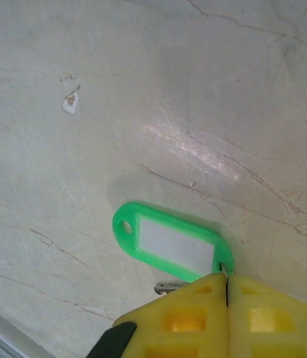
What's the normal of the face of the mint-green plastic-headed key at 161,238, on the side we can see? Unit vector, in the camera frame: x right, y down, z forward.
(-0.56, 0.30, -0.77)
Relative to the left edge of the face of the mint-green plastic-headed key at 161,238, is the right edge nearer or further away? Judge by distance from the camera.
Nearer.
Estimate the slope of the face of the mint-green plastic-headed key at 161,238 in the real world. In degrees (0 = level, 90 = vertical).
4 degrees.
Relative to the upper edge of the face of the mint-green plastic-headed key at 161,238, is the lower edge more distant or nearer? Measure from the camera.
More distant.
